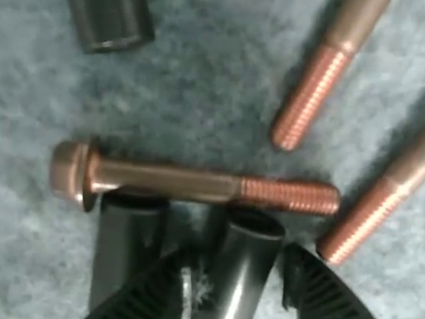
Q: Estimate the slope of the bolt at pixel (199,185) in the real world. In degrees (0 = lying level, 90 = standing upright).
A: 2 deg
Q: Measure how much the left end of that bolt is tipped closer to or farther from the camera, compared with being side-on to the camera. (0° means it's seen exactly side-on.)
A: closer by 2 deg
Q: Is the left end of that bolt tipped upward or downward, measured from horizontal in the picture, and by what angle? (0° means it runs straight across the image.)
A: up by 6 deg
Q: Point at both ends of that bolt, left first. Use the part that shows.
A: (49,169) and (340,200)
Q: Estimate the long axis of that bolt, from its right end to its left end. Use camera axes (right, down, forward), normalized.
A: x=-0.99, y=-0.11, z=-0.06
